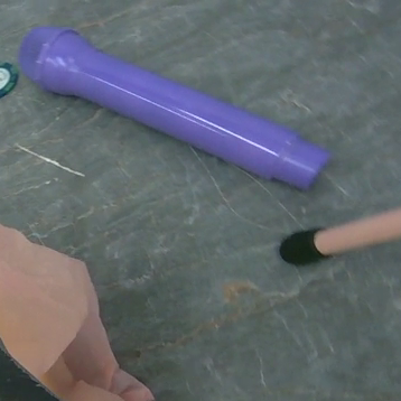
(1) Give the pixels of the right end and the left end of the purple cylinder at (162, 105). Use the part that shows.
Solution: (318, 174) and (21, 44)
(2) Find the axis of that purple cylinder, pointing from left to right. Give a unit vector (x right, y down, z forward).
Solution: [0.84, 0.50, -0.20]
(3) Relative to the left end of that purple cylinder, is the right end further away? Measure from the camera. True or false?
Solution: false
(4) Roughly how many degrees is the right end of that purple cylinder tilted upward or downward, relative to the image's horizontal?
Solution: 24° down
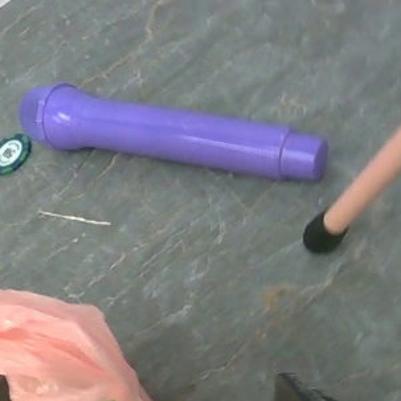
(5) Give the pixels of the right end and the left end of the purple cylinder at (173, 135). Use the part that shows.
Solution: (326, 162) and (19, 109)
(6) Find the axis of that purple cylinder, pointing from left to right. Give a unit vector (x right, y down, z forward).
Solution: [0.87, 0.20, -0.44]
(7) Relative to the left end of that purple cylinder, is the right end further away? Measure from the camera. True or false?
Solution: false
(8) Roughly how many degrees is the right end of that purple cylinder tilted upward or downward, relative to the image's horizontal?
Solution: 10° down
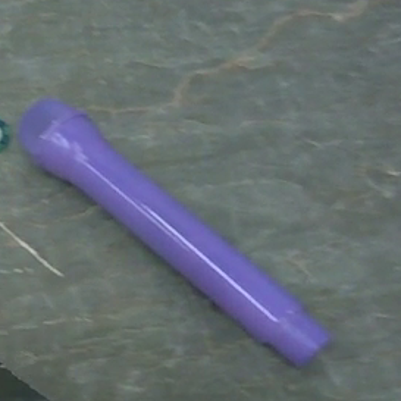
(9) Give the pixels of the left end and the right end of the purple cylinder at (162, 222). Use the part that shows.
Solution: (27, 110) and (318, 351)
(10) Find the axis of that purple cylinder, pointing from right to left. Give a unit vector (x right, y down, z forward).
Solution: [-0.74, -0.63, 0.24]
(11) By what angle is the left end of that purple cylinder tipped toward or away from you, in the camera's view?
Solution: 16° away
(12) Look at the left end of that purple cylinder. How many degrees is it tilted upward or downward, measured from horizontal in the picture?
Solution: 40° up
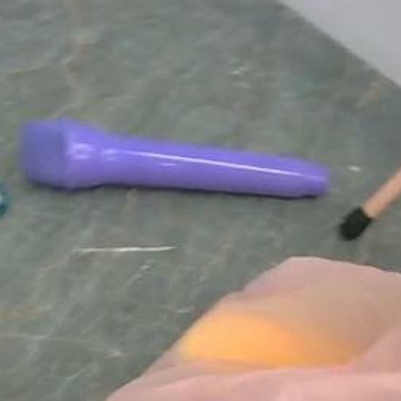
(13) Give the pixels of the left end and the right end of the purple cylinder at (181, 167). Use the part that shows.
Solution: (19, 152) and (328, 182)
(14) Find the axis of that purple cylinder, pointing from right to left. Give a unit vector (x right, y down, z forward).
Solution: [-0.96, -0.05, -0.27]
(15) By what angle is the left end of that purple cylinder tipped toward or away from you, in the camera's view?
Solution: 15° toward
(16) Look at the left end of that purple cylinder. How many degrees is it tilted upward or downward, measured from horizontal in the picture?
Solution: 6° up
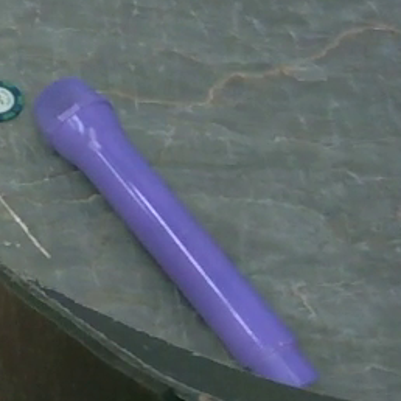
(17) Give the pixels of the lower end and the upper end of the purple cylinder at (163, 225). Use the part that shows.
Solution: (296, 389) and (50, 85)
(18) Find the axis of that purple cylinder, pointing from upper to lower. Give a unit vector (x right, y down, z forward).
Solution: [0.58, 0.78, -0.22]
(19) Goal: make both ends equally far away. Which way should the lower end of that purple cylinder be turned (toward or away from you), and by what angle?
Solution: turn it 14° away from me
